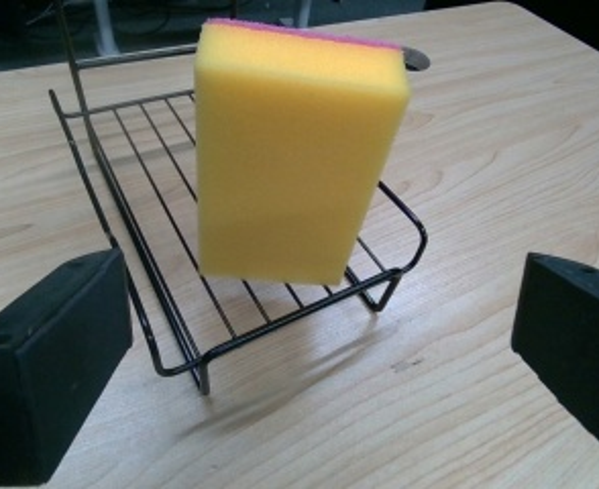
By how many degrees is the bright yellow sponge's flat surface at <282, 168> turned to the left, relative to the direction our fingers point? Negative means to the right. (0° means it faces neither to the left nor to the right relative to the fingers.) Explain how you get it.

Normal (right, down, forward): x=0.04, y=0.75, z=-0.66
Fingers: x=-0.05, y=-0.30, z=0.95
Result: 0

